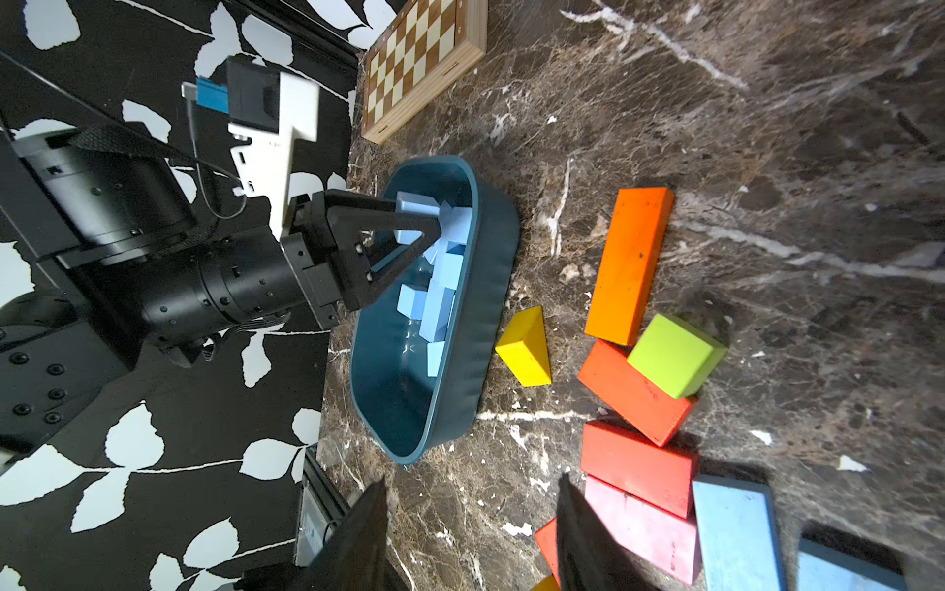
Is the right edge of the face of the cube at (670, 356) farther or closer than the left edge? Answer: closer
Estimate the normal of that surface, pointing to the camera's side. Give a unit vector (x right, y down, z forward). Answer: (-0.72, -0.11, -0.68)
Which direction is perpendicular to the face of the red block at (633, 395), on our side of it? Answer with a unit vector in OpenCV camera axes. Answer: (-0.74, -0.11, -0.67)
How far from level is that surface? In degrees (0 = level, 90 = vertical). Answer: 0°
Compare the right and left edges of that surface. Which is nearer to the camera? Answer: the right edge
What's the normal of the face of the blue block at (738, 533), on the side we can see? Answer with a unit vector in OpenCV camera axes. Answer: (-0.74, -0.11, -0.67)
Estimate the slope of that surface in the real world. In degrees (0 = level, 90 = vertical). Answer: 0°
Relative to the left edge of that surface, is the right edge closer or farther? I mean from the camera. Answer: closer
